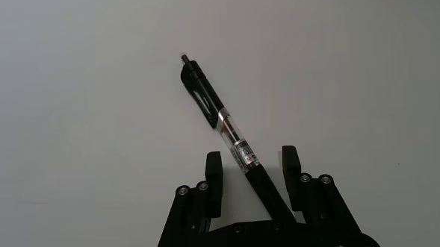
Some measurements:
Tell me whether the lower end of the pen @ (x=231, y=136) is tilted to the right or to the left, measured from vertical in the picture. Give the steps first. Ends: lower (x=290, y=226); upper (x=179, y=56)
Result: to the right
